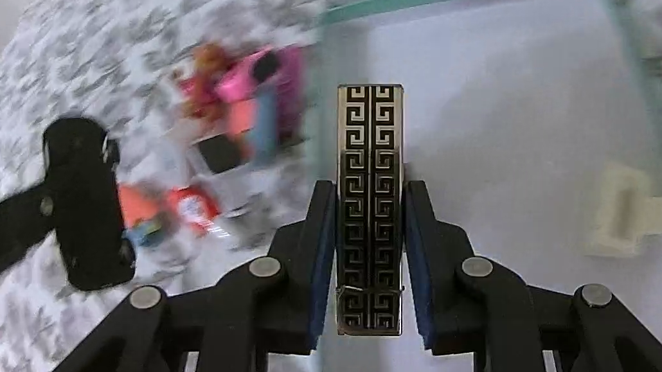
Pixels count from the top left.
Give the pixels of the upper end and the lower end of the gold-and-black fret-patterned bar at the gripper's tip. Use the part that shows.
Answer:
(371, 85) and (366, 334)
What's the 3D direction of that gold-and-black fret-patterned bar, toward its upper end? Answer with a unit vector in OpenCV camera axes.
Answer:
x=0.03, y=-1.00, z=-0.07
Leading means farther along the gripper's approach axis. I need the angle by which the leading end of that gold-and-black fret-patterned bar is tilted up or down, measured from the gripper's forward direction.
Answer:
65° up.
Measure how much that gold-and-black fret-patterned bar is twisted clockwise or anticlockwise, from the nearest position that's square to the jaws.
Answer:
1° clockwise.
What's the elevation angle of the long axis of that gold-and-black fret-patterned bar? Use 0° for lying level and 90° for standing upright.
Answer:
20°.
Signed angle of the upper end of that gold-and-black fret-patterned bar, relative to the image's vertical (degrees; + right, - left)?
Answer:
1
